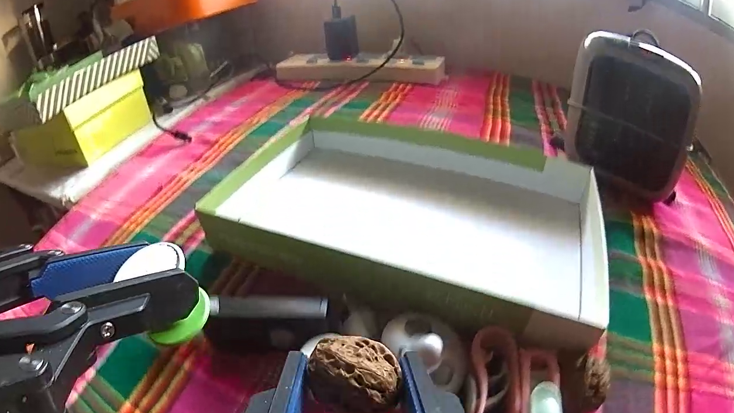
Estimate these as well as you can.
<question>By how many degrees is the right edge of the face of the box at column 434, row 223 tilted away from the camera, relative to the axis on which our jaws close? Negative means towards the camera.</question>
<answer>-6</answer>
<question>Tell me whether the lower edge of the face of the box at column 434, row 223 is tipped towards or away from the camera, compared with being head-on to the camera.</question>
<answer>Towards the camera.</answer>
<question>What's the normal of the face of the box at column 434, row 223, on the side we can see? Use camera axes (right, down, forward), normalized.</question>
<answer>x=-0.06, y=-0.79, z=-0.61</answer>
